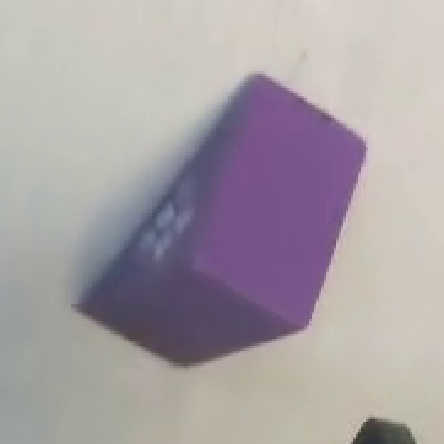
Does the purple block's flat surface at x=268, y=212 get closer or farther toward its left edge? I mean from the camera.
Closer
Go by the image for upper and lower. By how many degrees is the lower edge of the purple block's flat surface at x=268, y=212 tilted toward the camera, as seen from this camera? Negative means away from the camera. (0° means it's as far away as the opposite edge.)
15
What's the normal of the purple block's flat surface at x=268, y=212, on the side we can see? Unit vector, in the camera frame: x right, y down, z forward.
x=0.53, y=-0.22, z=-0.82
